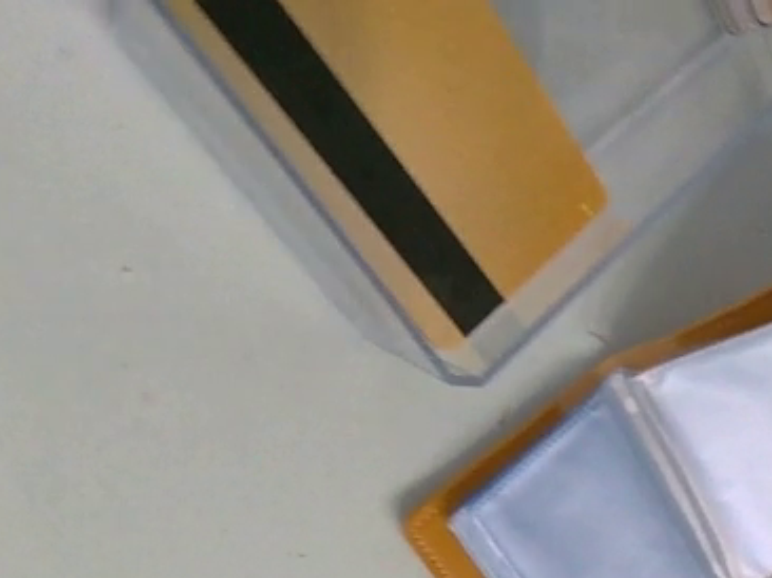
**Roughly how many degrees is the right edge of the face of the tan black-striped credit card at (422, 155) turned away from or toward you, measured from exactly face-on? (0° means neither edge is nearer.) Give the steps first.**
Normal (right, down, forward): [0.29, 0.07, -0.96]
Result: away by 19 deg

